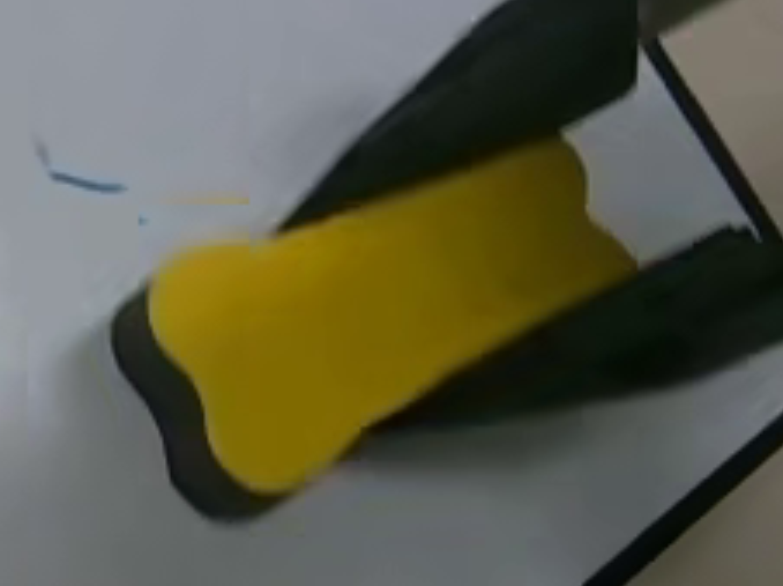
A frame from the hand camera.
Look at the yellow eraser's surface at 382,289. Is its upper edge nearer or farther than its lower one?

Farther

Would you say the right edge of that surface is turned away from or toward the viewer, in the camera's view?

Away

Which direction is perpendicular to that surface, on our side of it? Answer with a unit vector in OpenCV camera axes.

x=0.47, y=-0.38, z=-0.80

